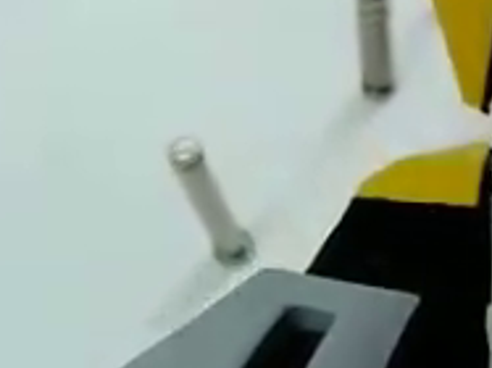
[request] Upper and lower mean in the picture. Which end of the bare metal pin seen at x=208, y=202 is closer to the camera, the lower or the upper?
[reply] upper
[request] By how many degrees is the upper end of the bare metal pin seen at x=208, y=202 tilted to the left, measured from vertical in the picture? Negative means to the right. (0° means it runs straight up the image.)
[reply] 28
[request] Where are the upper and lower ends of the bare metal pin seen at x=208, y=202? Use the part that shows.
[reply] x=178, y=140 and x=242, y=262
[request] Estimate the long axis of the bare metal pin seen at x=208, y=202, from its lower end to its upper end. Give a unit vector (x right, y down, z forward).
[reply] [-0.22, -0.59, -0.78]
